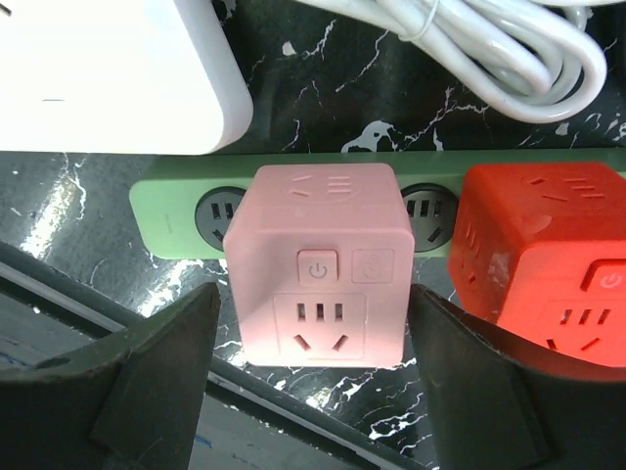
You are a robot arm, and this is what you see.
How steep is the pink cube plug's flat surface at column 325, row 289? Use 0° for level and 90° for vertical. 5 degrees.
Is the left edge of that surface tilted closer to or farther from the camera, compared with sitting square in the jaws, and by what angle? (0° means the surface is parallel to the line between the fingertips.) 2 degrees farther from the camera.
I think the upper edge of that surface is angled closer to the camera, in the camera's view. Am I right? Yes.
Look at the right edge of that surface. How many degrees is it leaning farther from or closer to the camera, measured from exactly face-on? 2 degrees closer to the camera.
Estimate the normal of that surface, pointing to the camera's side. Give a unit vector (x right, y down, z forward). [-0.05, 0.46, -0.88]
